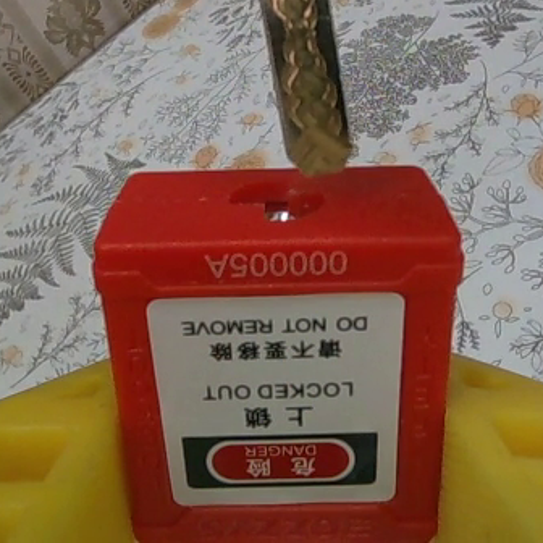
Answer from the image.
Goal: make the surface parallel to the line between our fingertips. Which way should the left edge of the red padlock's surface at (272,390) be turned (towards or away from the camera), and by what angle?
Turn it 1° towards the camera
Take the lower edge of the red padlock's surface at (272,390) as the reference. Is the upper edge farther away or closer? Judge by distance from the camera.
Closer
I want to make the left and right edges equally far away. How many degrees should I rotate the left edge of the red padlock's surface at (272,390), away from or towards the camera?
Turn it 1° towards the camera
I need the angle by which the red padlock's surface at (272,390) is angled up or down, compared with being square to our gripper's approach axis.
7° up
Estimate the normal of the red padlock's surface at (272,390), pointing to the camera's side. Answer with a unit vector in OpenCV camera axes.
[-0.01, 0.49, -0.87]
